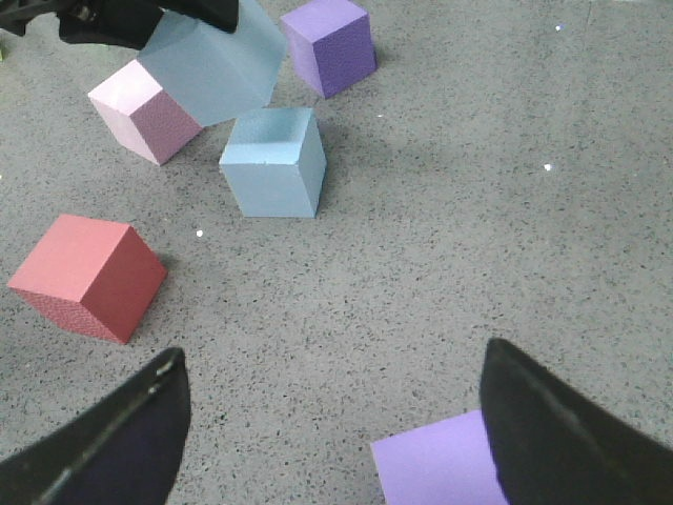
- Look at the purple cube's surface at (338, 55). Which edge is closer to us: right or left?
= Left.
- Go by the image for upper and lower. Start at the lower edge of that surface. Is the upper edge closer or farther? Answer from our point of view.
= Closer.
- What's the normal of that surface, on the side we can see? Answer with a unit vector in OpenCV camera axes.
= [0.55, 0.62, -0.56]
